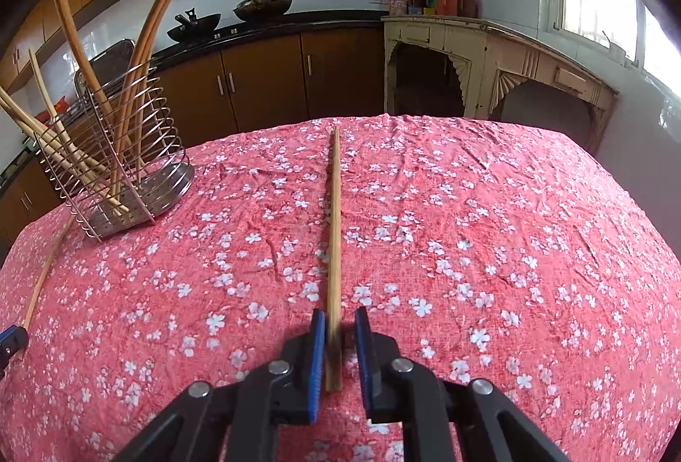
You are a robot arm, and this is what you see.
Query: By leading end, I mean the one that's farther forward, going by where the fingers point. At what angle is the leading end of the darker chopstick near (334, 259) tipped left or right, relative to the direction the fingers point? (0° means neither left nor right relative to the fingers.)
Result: Left by 1 deg.
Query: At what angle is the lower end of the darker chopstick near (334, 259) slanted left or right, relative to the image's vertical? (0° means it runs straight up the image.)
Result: 0 deg.
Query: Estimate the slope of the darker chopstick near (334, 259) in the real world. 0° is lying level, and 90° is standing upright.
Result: 0 deg.
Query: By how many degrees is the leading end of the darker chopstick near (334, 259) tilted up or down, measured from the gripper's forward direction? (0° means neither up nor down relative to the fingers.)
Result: Up by 35 deg.
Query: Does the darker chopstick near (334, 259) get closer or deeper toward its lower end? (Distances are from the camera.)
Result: Closer.
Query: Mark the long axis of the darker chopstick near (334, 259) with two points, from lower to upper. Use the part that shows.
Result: (334, 391) and (335, 126)
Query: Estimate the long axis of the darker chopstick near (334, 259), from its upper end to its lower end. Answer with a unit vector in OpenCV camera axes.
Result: x=0.01, y=0.71, z=-0.71
